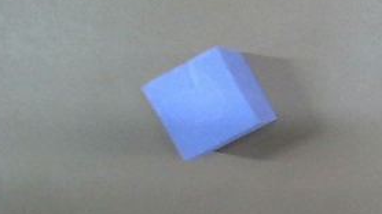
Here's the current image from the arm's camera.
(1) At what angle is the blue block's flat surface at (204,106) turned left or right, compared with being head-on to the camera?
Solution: 20 deg left.
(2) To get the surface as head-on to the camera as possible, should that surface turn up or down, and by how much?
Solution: Turn it 5 deg up.
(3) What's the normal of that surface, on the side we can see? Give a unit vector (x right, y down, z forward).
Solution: [-0.35, 0.09, -0.93]
